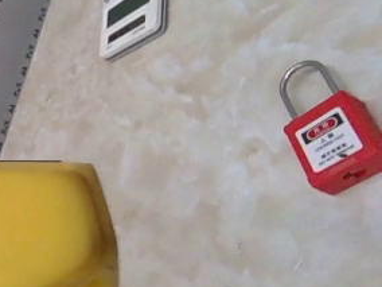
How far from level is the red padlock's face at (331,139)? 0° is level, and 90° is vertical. 1 degree.
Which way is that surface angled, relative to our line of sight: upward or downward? Upward.
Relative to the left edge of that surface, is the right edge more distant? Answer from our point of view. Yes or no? No.
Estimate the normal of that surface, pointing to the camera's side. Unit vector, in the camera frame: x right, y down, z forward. x=-0.65, y=-0.30, z=-0.70
